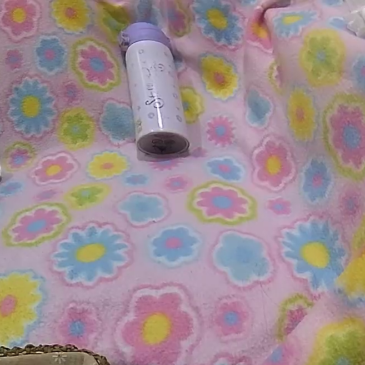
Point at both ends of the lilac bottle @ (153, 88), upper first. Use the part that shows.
(139, 22) and (164, 155)
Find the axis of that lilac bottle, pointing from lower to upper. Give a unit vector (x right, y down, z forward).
(-0.07, -0.91, 0.41)
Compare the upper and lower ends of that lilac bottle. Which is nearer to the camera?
lower
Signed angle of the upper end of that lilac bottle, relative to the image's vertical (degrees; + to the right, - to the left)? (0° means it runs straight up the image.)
-11
